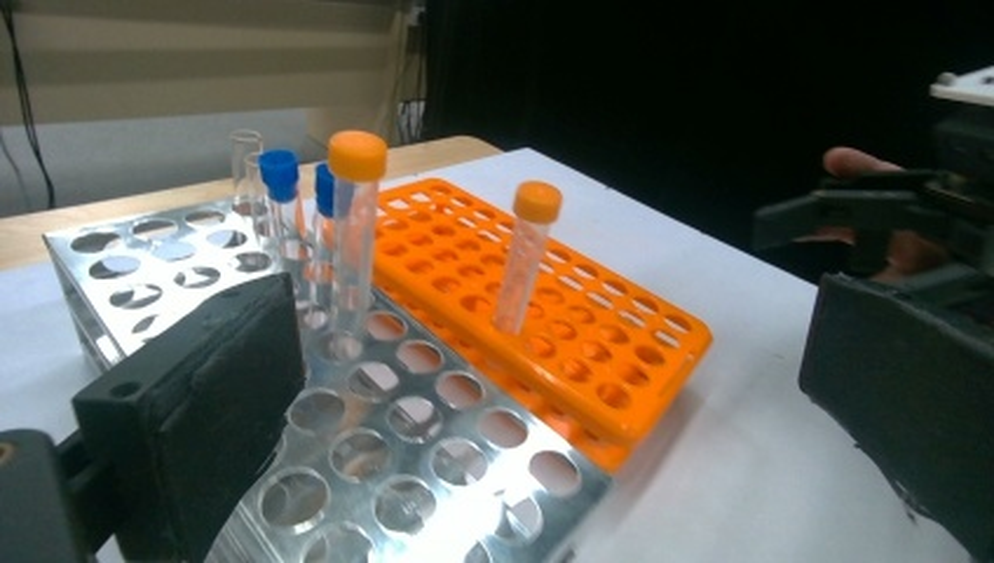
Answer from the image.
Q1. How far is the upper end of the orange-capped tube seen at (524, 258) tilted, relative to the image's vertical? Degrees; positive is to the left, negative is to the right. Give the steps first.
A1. Ends: upper (542, 182); lower (505, 332)
Result: -14

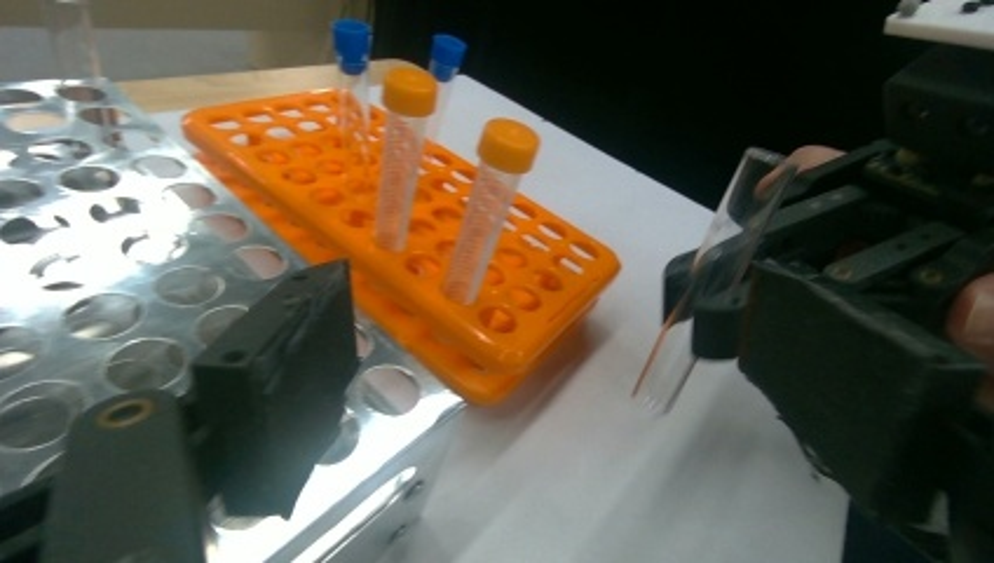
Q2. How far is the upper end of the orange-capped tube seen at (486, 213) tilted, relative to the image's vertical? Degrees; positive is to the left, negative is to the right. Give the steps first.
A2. Ends: upper (518, 122); lower (455, 301)
Result: -20

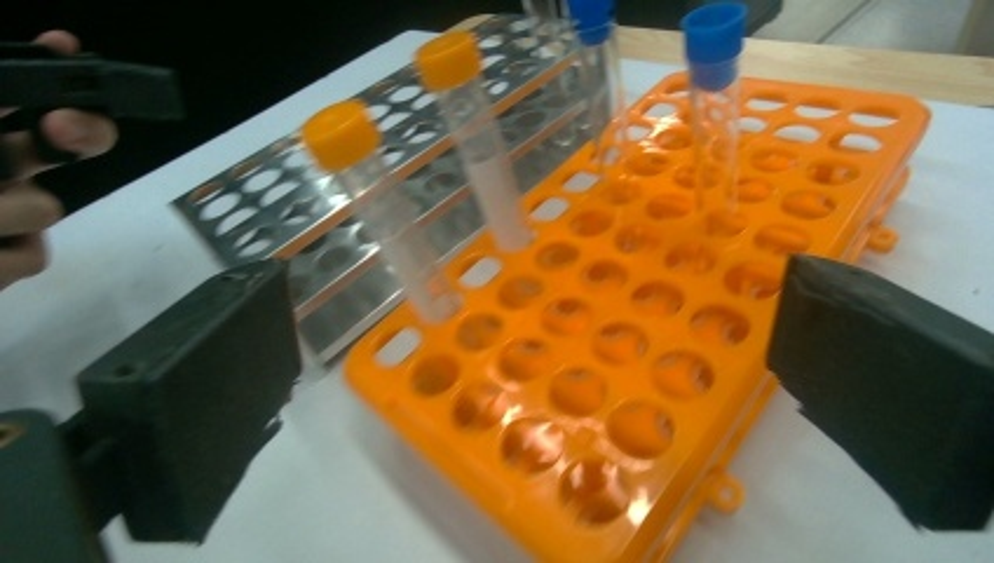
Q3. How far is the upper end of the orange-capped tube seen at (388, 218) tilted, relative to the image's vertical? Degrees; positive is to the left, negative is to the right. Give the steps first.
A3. Ends: upper (327, 107); lower (444, 320)
Result: 29

